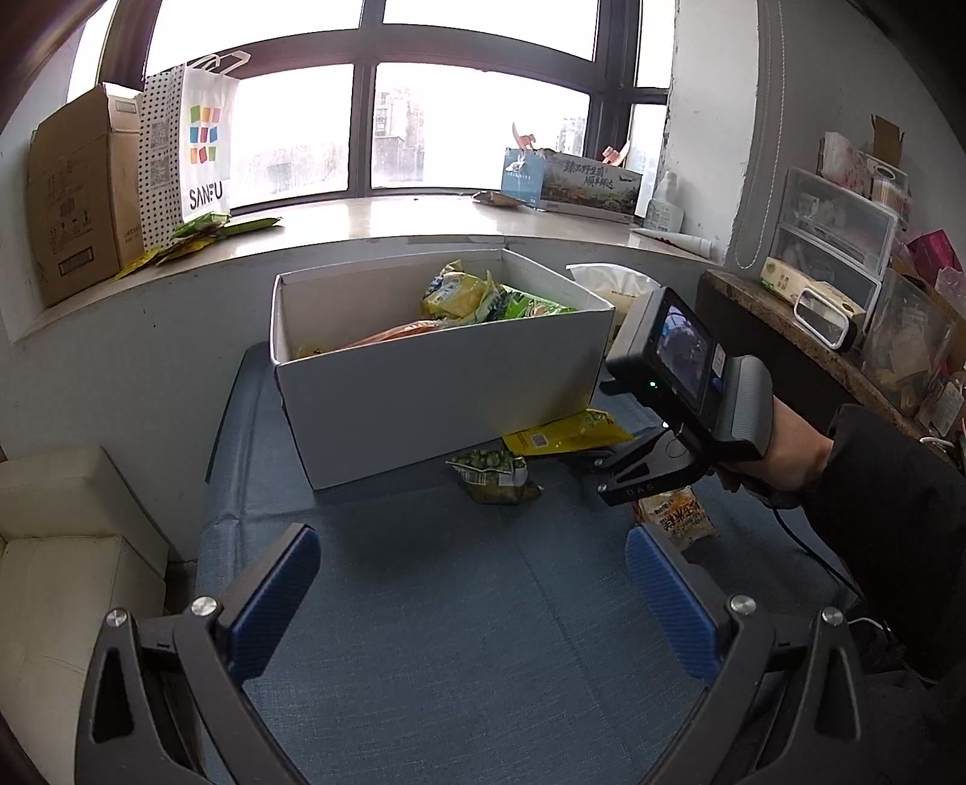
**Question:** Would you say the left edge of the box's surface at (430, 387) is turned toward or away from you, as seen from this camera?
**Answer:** Toward.

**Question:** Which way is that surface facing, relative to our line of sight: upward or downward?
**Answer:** Down.

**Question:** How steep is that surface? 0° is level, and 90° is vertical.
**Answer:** 89°.

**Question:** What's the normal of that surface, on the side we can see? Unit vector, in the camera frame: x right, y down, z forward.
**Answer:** (0.47, 0.55, -0.69)

